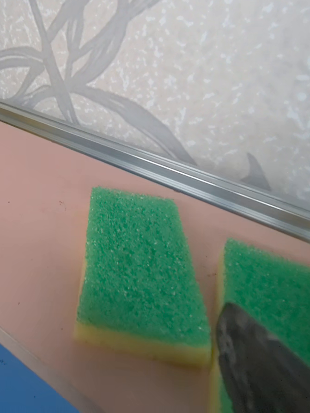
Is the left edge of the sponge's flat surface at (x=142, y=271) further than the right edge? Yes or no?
no
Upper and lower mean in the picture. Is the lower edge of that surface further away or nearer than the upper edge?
nearer
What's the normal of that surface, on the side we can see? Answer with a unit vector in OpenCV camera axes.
[0.21, -0.81, -0.55]
